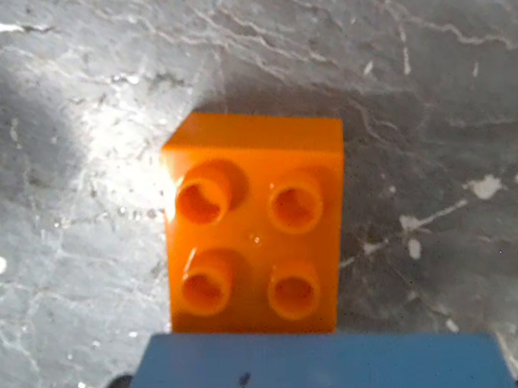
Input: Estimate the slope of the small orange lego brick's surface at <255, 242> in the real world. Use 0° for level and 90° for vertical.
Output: 10°
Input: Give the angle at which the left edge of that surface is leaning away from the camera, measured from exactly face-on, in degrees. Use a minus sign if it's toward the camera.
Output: 6
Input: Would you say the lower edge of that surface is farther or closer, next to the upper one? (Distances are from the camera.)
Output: farther
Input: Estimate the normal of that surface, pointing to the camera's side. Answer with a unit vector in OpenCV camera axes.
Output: [-0.10, 0.29, -0.95]
